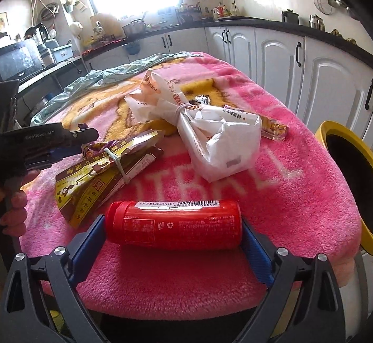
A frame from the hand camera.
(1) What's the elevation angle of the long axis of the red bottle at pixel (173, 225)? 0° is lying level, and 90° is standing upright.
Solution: 4 deg
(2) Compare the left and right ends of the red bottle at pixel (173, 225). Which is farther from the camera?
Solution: left
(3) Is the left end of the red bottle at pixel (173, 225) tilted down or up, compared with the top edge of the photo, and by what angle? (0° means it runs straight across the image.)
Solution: up by 2 deg
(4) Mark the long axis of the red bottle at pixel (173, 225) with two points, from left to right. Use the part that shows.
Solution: (105, 220) and (241, 225)
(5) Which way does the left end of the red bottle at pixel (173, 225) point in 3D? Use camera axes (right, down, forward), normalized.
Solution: x=-1.00, y=0.02, z=0.09
